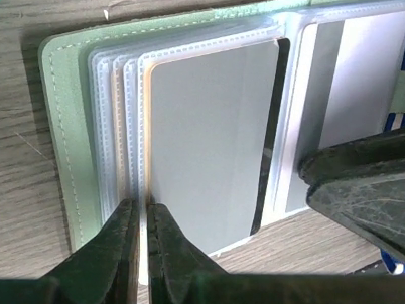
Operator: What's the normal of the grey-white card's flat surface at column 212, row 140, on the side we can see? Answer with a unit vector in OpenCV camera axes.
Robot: (0.56, 0.42, -0.71)
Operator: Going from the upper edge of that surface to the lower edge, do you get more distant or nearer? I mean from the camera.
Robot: more distant
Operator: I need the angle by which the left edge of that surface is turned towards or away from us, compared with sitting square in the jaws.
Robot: 28 degrees towards us
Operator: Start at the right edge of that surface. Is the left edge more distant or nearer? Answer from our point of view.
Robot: nearer
